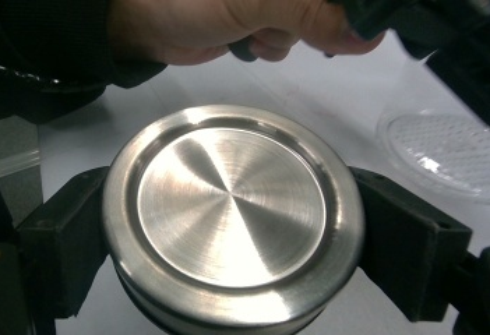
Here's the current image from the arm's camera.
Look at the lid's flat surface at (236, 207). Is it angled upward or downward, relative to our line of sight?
upward
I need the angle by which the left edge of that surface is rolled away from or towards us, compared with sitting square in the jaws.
away from us by 4 degrees
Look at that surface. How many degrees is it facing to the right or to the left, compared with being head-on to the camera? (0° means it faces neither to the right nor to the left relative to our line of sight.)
to the right by 3 degrees
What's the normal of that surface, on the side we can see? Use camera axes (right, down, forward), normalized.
x=0.07, y=-0.54, z=-0.84
